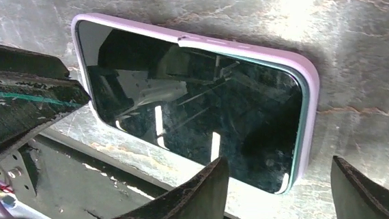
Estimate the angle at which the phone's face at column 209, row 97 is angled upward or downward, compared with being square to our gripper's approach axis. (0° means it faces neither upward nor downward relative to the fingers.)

upward by 21 degrees

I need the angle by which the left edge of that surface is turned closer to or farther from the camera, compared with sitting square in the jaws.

farther from the camera by 23 degrees

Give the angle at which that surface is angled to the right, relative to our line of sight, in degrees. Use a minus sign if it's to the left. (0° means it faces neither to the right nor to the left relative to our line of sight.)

-38

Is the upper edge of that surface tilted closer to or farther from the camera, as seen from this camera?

closer to the camera

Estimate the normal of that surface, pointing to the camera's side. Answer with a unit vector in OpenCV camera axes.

(-0.60, 0.41, -0.68)

